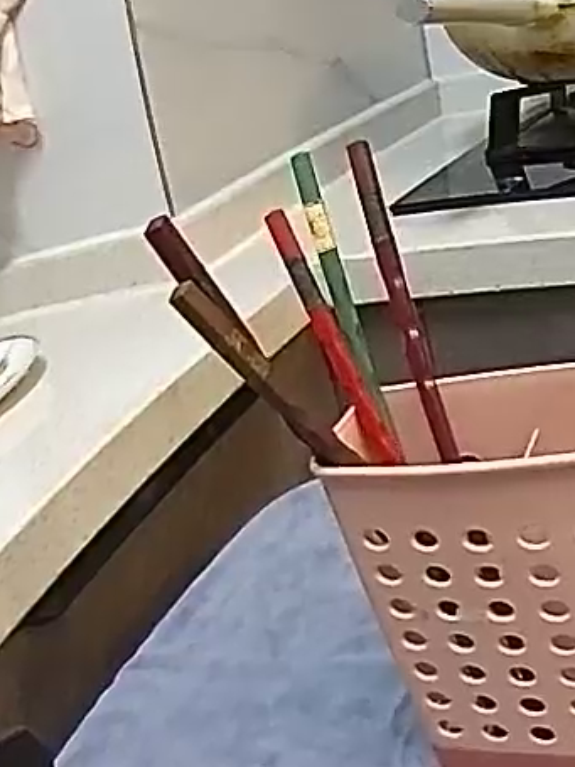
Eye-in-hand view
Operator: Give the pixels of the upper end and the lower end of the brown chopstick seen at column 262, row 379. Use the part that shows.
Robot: column 178, row 282 and column 349, row 475
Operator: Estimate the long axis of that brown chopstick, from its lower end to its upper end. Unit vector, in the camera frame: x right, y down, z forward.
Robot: [-0.56, -0.61, -0.56]
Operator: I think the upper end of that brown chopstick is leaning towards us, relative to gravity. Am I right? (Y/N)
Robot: Y
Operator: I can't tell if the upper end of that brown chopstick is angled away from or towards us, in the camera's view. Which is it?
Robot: Towards us.
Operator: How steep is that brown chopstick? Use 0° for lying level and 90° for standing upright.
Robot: 65 deg.
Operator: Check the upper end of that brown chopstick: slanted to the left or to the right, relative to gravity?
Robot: To the left.
